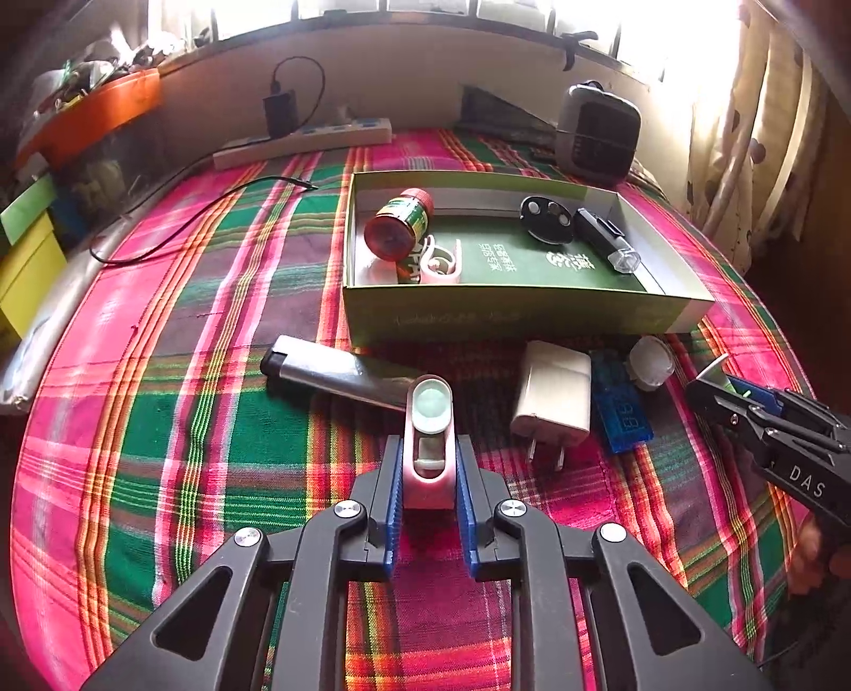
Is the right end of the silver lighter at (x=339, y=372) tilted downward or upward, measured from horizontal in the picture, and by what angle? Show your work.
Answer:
Ends: right (x=414, y=394); left (x=264, y=349)
Result: 17° down
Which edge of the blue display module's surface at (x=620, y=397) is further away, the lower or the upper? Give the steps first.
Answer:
Normal (right, down, forward): [0.11, -0.63, -0.77]
Result: upper
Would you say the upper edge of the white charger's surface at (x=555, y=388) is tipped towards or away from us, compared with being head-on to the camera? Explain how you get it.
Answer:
Normal (right, down, forward): [0.03, -0.61, -0.79]
Result: away
